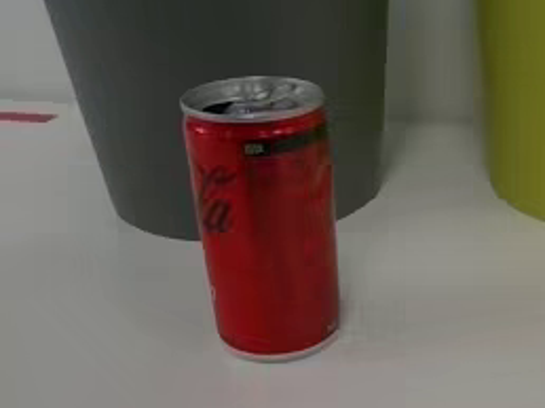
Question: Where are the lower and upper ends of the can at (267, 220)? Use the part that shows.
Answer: (280, 359) and (254, 77)

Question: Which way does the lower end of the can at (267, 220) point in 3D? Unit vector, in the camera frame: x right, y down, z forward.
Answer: x=0.07, y=0.93, z=0.37

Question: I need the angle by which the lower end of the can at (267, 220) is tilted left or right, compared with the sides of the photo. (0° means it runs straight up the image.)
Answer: 5° right.

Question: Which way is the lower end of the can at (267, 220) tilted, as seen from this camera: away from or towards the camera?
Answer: Away.

